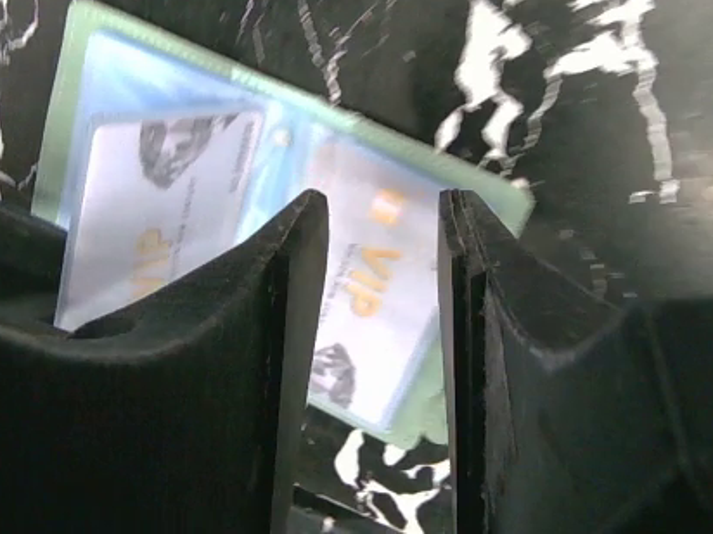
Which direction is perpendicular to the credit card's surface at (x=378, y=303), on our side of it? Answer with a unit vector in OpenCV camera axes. (-0.29, 0.43, -0.86)
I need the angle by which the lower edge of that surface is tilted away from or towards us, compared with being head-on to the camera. away by 29°
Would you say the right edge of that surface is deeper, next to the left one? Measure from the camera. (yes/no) no
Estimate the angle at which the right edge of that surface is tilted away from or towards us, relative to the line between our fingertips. towards by 14°
